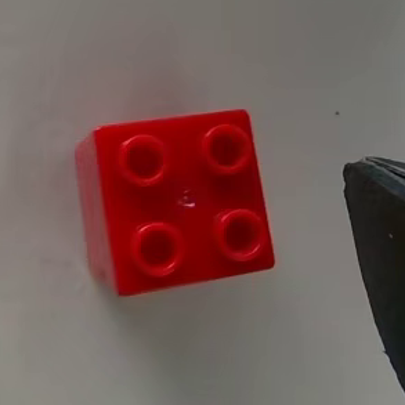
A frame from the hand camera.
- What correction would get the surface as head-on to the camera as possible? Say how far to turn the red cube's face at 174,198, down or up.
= turn it down by 2°
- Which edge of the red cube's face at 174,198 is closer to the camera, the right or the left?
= left
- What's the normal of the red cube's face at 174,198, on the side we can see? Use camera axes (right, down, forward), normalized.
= x=0.28, y=-0.02, z=-0.96
